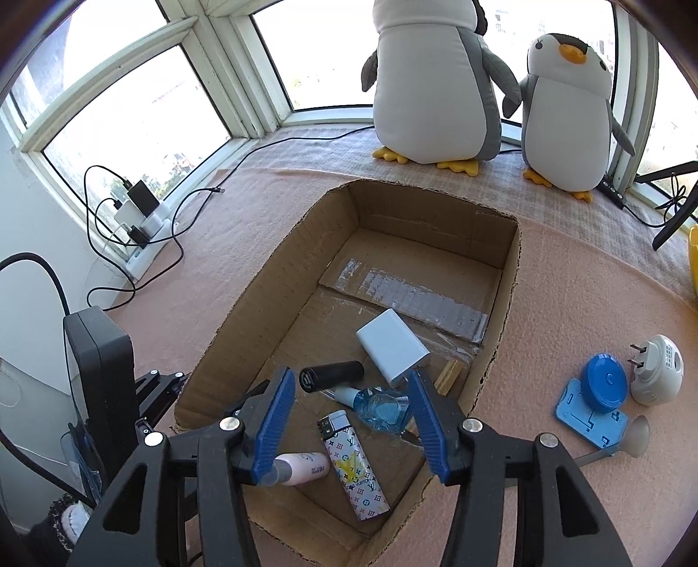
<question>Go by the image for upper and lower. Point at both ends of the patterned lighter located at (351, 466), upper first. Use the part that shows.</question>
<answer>(328, 414) and (375, 517)</answer>
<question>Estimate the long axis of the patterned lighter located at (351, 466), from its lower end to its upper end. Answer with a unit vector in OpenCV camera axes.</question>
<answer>(-0.39, -0.71, 0.59)</answer>
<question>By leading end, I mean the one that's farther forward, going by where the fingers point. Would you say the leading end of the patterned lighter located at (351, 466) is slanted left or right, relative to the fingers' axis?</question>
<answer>left</answer>
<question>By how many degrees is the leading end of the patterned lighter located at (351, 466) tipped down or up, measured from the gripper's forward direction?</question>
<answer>up by 39 degrees</answer>
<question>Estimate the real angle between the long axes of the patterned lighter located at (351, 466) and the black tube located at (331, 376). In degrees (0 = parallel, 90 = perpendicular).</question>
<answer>80 degrees</answer>
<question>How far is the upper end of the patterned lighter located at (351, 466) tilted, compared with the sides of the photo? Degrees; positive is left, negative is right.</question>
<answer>25</answer>
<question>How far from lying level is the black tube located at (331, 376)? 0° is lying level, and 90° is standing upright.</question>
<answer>60 degrees</answer>
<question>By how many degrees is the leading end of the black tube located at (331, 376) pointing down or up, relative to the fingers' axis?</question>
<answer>down by 20 degrees</answer>
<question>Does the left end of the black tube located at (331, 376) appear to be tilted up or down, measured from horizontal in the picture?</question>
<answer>down</answer>
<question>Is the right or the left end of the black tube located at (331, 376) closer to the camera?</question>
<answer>left</answer>
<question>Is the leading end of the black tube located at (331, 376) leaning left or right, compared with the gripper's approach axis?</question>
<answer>right</answer>
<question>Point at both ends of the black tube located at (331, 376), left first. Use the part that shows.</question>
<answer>(299, 383) and (364, 368)</answer>
